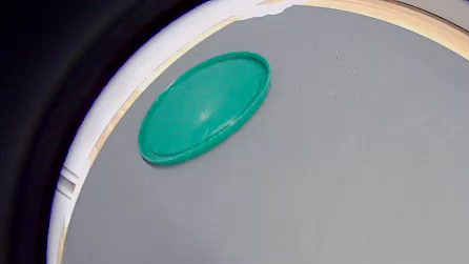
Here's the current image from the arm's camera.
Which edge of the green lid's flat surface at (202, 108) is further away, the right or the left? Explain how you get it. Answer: Normal (right, down, forward): (-0.30, -0.54, -0.79)
Result: left
